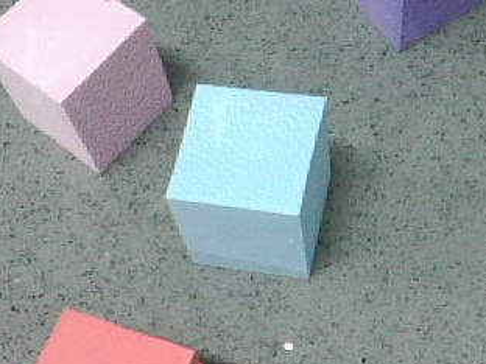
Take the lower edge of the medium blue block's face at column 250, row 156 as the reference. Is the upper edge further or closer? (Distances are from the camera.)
Further

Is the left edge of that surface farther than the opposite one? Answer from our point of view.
Yes

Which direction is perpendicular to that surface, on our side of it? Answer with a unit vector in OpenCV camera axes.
[-0.14, -0.53, -0.83]

